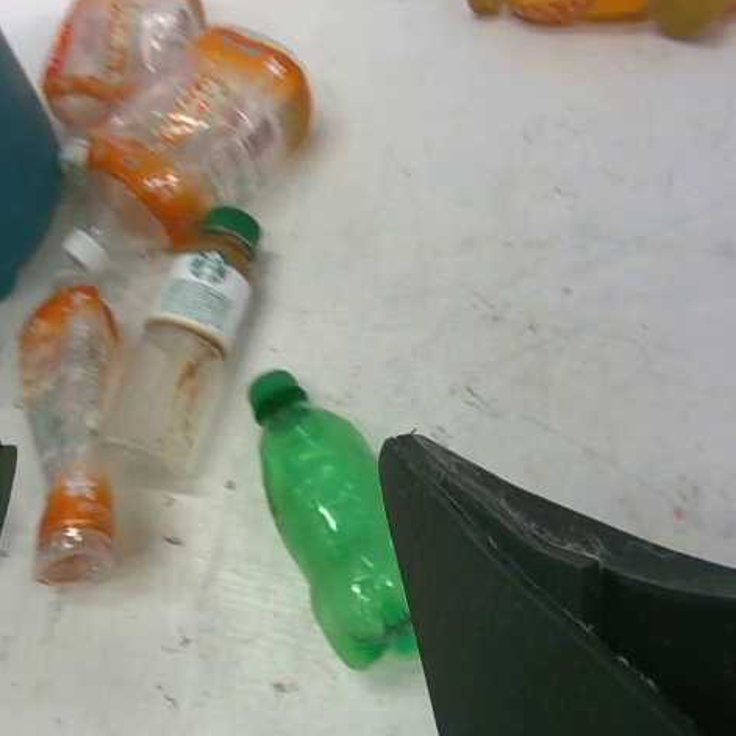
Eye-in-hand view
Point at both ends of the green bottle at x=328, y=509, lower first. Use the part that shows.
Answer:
x=387, y=664 and x=275, y=369
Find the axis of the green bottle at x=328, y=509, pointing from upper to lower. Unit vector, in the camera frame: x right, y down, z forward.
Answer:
[0.35, 0.69, -0.63]
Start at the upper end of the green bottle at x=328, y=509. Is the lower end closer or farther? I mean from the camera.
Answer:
Closer.
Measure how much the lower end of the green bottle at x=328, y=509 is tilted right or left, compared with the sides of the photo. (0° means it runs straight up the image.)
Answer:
Right by 21°.
